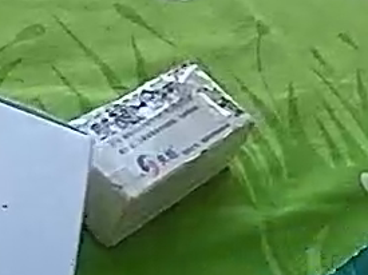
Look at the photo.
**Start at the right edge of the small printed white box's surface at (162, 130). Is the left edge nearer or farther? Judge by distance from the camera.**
nearer

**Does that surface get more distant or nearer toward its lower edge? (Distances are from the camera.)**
nearer

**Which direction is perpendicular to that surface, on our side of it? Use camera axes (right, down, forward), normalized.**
x=0.40, y=-0.68, z=-0.62

